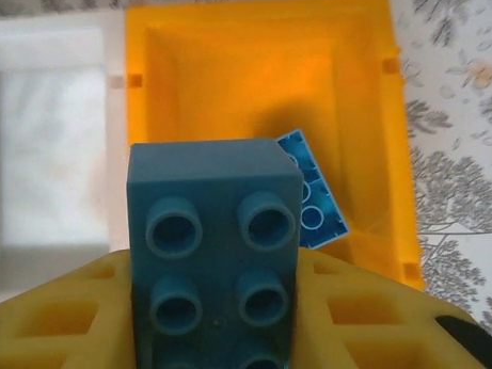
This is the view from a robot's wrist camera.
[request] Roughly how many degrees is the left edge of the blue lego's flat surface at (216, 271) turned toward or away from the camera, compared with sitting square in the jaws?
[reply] 5° toward
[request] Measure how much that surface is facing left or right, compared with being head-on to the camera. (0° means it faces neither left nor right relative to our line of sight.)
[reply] 7° right
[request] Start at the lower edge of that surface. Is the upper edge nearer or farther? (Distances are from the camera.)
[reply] nearer
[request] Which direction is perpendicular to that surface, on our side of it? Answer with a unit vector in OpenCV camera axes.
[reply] x=0.18, y=0.34, z=-0.92
